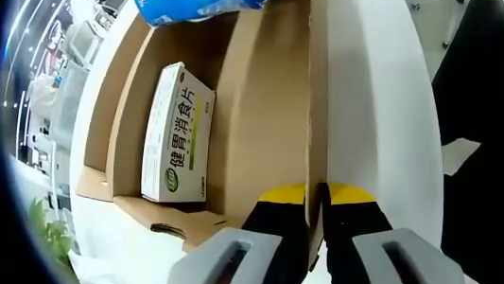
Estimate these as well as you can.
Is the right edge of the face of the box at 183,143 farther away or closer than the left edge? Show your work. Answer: Normal (right, down, forward): [0.90, -0.01, -0.44]
Result: farther away
